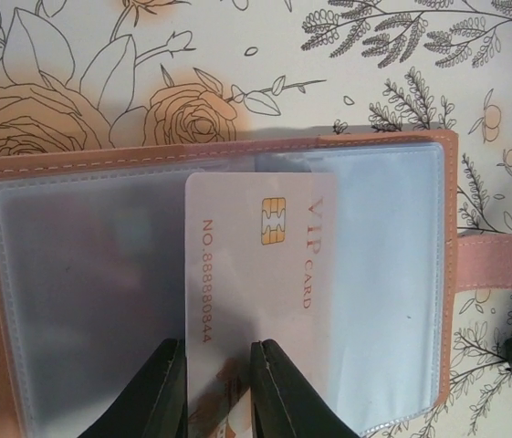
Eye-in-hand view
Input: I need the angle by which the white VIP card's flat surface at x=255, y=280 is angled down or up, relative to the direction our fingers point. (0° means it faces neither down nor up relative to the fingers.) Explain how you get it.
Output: Normal (right, down, forward): [0.57, 0.13, -0.81]
Fingers: [-0.08, -0.42, 0.90]
Result: Up by 16°
